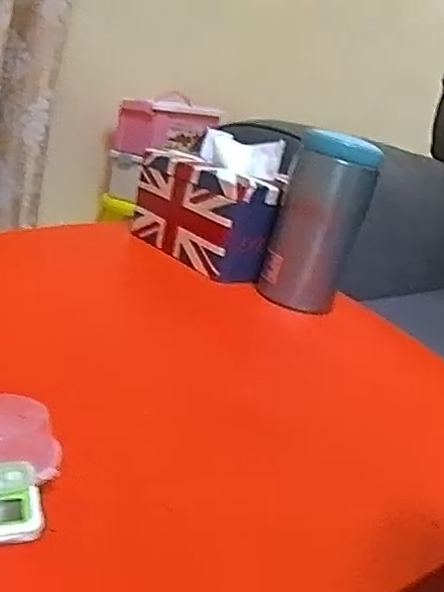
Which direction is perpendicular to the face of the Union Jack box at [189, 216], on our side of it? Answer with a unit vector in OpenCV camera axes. (-0.80, 0.05, -0.60)
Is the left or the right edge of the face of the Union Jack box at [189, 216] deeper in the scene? The left edge
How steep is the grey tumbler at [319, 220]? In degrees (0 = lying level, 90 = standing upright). 88°
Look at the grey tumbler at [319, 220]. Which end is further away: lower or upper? The lower end
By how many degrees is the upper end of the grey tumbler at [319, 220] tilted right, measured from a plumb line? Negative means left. 2
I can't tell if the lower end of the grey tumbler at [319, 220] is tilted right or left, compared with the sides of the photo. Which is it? Left
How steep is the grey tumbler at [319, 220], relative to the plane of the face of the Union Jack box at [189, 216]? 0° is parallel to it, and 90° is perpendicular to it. 2°
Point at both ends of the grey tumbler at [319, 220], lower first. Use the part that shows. [288, 307] and [350, 135]
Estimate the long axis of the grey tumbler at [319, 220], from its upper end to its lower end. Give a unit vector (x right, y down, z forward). (-0.23, 0.91, 0.34)
